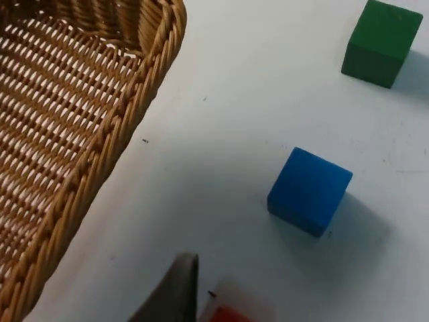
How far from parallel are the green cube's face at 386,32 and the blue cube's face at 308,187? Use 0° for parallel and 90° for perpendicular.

1 degree

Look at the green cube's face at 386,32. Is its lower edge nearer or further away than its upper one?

Nearer

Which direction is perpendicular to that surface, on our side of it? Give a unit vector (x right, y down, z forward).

(-0.14, -0.34, -0.93)

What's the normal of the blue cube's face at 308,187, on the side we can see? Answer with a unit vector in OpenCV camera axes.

(-0.14, -0.35, -0.93)

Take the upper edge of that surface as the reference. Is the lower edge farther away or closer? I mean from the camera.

Closer

